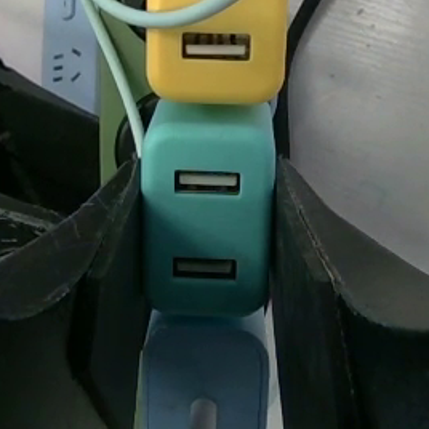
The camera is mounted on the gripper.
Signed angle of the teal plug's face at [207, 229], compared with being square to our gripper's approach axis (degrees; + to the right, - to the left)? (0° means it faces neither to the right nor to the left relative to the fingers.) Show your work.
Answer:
Normal (right, down, forward): [-0.02, 0.35, -0.94]
Fingers: [0.00, -0.87, 0.49]
Result: -2
